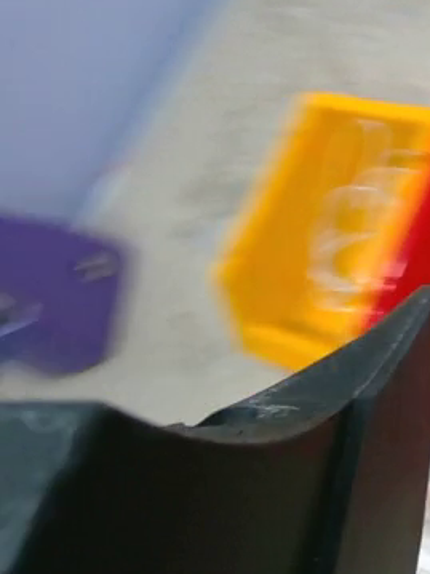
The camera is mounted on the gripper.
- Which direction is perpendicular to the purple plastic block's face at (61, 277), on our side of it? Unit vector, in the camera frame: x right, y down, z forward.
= (0.62, -0.21, -0.76)
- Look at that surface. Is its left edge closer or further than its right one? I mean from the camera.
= Closer.
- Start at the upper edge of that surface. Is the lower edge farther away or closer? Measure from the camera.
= Closer.
